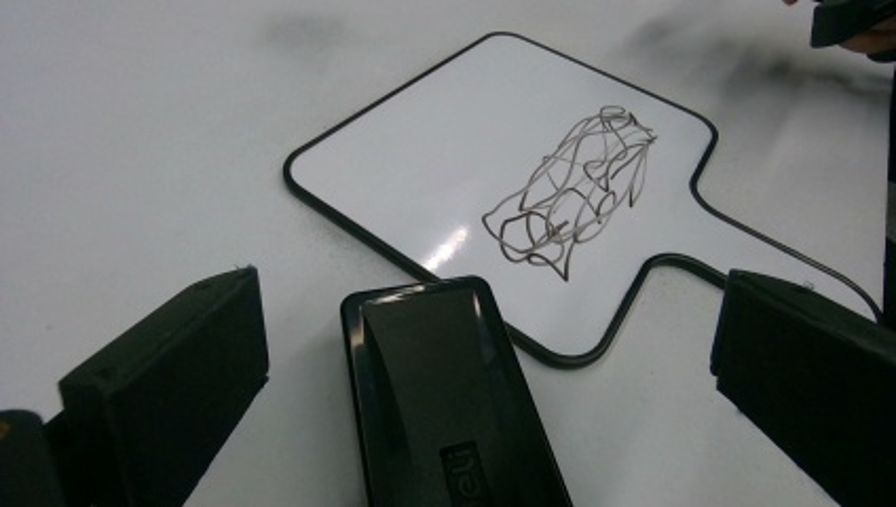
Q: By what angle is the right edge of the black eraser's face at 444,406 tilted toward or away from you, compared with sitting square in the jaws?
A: 7 degrees away from me.
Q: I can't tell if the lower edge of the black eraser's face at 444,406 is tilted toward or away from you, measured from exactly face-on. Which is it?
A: Toward me.
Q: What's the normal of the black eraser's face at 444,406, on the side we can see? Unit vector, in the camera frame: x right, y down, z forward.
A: x=0.11, y=-0.62, z=-0.78
